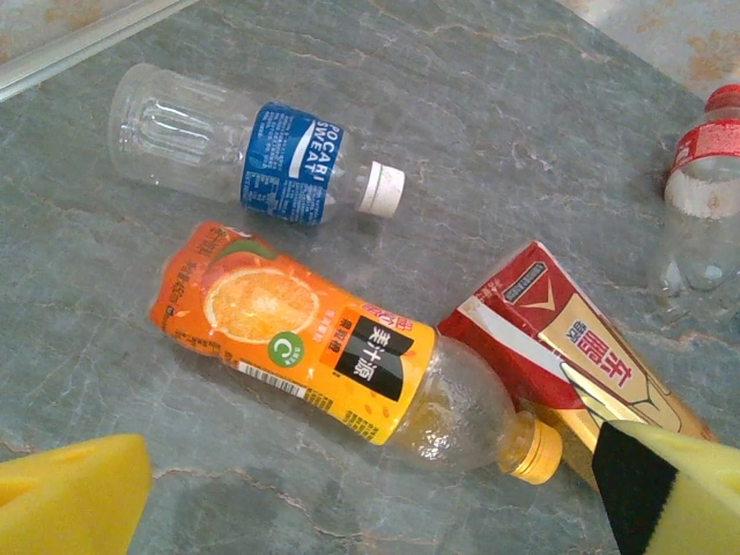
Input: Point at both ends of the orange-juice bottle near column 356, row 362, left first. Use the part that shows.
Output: column 169, row 260 and column 555, row 469
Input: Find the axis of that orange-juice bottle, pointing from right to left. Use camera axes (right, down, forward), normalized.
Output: (-0.88, -0.48, -0.04)
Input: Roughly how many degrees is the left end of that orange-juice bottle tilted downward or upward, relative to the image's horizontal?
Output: up by 28 degrees
